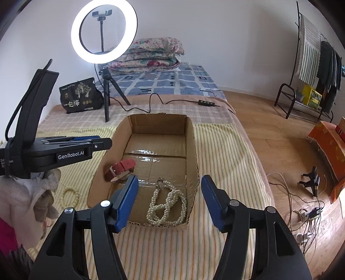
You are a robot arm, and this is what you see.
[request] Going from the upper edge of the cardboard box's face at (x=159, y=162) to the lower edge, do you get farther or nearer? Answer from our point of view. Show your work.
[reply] Normal (right, down, forward): x=0.01, y=-0.73, z=-0.68
Result: Nearer
